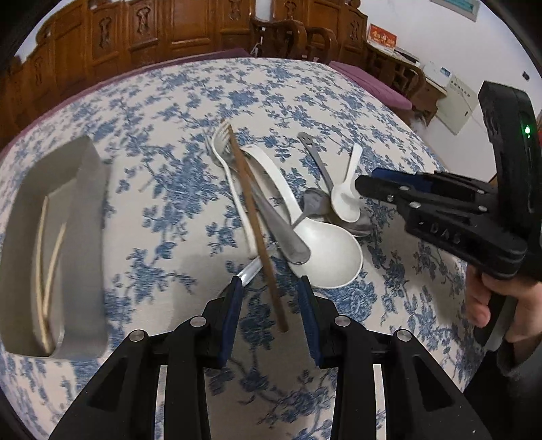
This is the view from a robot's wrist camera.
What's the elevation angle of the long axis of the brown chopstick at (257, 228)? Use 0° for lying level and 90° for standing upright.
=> 4 degrees.
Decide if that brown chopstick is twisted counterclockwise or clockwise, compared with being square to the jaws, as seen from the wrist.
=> Counterclockwise.
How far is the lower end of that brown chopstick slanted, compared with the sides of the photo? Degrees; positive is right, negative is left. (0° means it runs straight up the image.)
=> 14
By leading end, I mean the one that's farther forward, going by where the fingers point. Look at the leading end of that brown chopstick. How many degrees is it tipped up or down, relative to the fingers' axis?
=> 52 degrees up.
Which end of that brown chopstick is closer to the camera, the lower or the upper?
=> The lower end.
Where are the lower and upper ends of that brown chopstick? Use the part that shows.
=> (284, 332) and (231, 124)
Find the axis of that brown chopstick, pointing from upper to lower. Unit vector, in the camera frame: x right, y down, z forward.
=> x=0.25, y=0.87, z=-0.42
